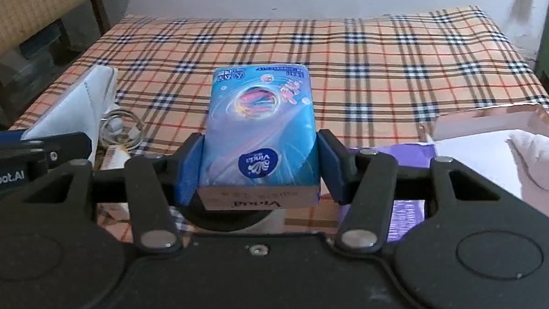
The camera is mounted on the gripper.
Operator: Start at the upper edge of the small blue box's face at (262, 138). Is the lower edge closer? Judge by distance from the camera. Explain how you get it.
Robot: Normal (right, down, forward): x=-0.05, y=-0.45, z=-0.89
Result: yes
